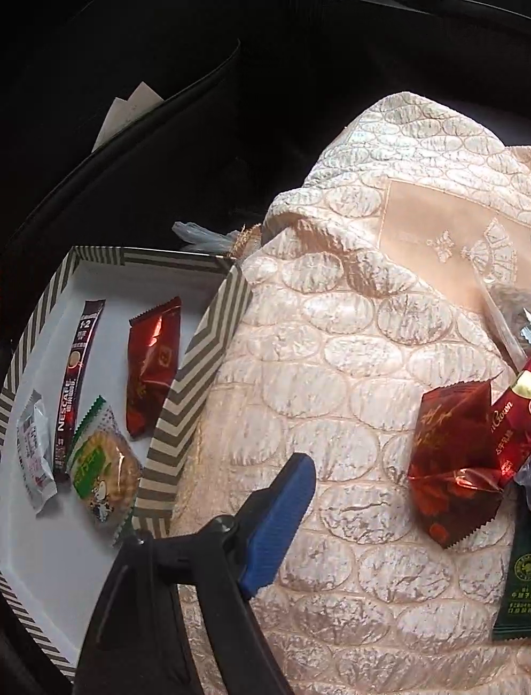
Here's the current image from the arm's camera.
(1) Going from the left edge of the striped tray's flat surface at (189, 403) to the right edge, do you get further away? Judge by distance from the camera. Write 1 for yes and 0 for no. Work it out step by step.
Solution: Normal (right, down, forward): [0.88, 0.22, -0.43]
Result: 1
